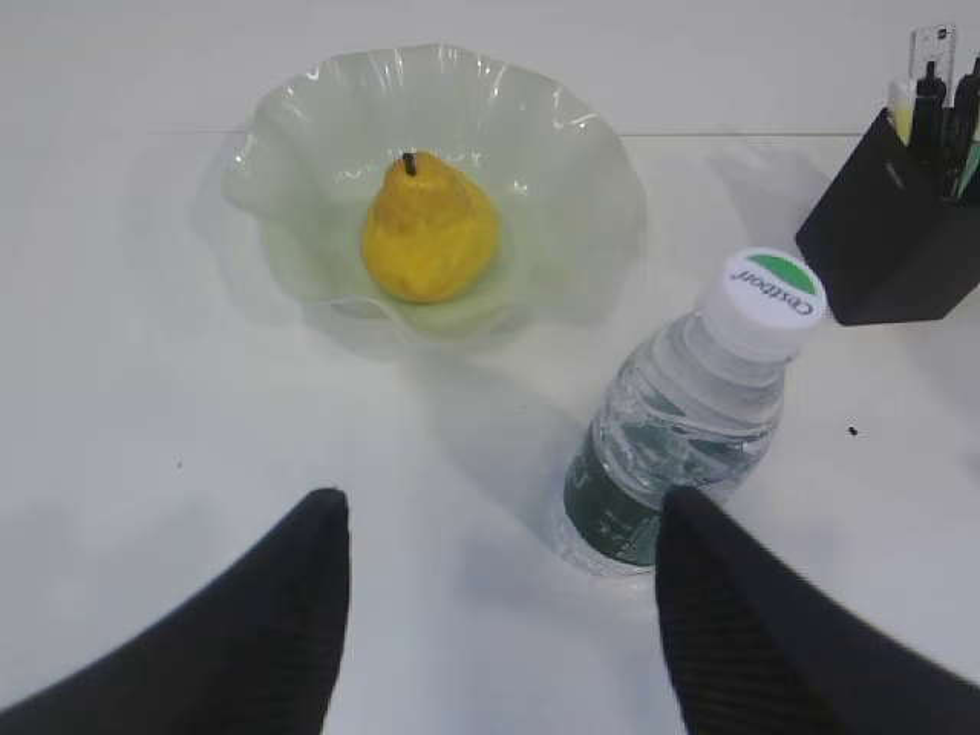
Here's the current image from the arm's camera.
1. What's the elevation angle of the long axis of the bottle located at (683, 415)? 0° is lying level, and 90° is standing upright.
79 deg
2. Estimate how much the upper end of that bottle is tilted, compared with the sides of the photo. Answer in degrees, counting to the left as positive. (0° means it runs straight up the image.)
-38
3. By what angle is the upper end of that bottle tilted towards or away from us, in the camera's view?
towards by 46 deg
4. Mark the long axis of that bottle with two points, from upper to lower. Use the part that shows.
(803, 264) and (569, 560)
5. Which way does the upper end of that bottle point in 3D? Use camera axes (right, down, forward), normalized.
[0.27, -0.63, -0.73]
